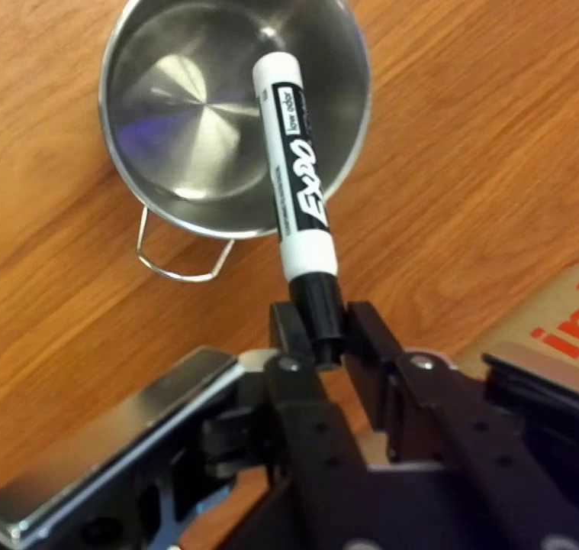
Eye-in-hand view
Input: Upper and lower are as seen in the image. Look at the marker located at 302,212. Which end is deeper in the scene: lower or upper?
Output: upper
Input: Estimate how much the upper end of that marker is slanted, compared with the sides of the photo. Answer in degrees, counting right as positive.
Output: -11
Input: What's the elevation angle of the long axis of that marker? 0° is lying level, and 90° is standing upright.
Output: 36 deg
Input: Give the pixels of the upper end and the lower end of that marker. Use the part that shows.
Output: 272,52 and 331,364
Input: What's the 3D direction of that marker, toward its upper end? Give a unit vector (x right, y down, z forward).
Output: (-0.16, -0.93, 0.34)
